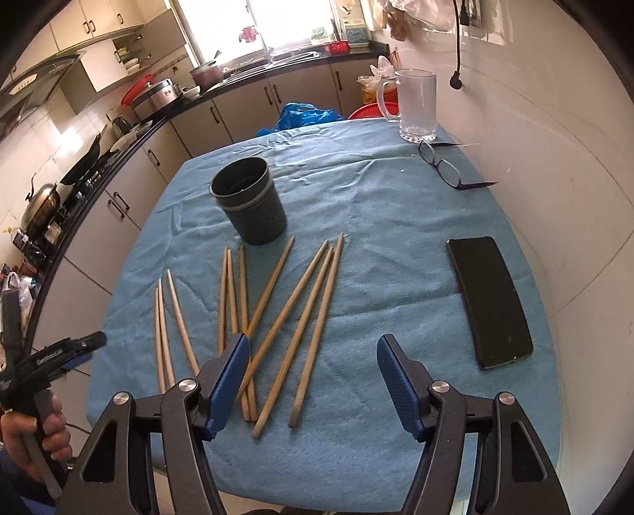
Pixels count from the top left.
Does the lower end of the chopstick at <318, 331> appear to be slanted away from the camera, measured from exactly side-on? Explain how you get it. Ends: lower <291, 427>; upper <342, 233>
Axis, upper to lower (right, down, forward): (-0.24, 0.80, -0.56)
Result: Nope
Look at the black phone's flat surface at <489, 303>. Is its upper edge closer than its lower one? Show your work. Normal (right, down, forward): (-0.20, -0.59, -0.78)
Result: Nope
